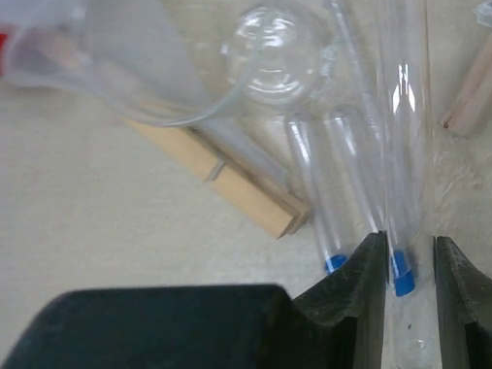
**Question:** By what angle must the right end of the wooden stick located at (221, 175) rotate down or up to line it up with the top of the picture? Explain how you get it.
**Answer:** Ends: right (297, 230); left (136, 114)
Result: turn it up by 36°

